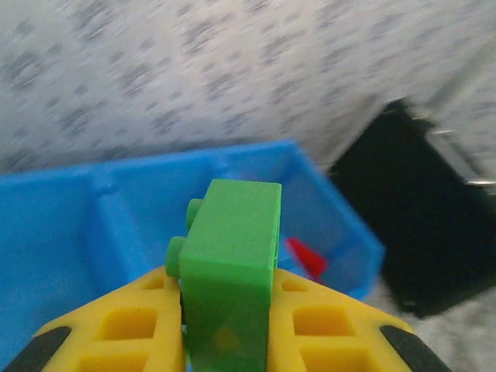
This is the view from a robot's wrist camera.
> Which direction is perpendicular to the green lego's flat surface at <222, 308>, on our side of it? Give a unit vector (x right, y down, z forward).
(-0.12, 0.48, -0.87)
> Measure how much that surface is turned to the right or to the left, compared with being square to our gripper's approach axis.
11° left
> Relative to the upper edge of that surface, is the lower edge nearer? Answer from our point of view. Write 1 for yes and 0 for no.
0
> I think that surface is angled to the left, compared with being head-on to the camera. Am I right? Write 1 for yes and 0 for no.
1
